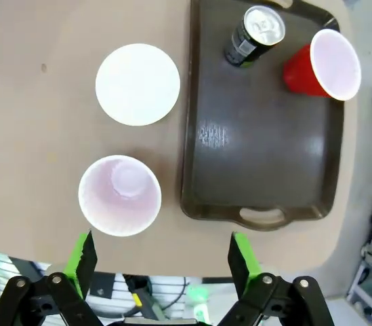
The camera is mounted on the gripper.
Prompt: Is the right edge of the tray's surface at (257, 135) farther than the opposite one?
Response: yes

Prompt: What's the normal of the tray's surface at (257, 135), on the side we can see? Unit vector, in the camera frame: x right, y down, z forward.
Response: (0.12, 0.16, -0.98)

